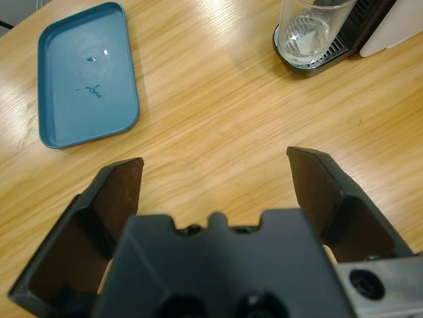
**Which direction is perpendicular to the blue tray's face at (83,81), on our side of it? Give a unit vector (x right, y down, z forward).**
x=-0.15, y=-0.20, z=-0.97

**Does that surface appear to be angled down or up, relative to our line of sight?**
Up

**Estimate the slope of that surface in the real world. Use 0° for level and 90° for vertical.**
0 deg

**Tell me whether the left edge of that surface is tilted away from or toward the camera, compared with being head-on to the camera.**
Away from the camera

